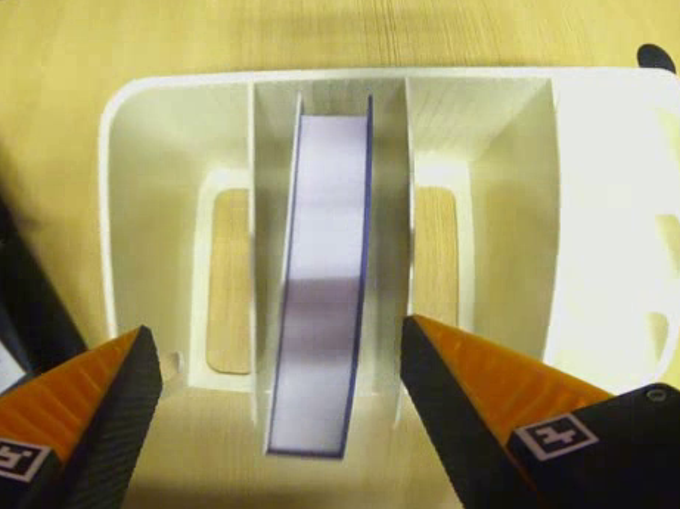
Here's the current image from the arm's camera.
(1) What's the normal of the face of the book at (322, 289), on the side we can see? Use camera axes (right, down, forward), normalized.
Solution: x=0.03, y=-0.05, z=-1.00
